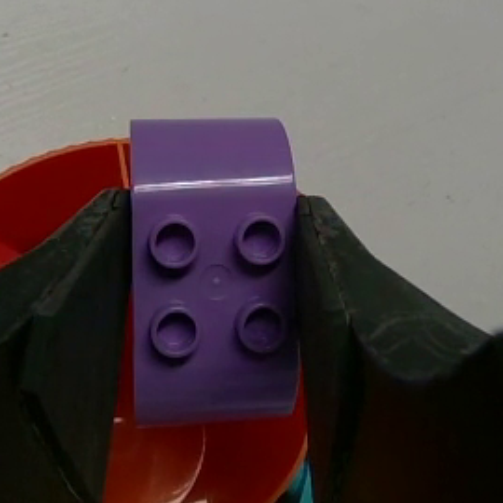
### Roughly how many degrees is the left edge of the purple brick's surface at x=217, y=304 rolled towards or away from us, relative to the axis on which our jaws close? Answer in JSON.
{"direction": "towards", "degrees": 6}

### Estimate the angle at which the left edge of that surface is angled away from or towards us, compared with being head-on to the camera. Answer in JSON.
{"direction": "towards", "degrees": 4}

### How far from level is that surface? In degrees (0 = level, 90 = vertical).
32 degrees

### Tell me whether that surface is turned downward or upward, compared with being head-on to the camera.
Down

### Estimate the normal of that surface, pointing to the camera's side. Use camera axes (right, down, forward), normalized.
(0.12, 0.17, -0.98)

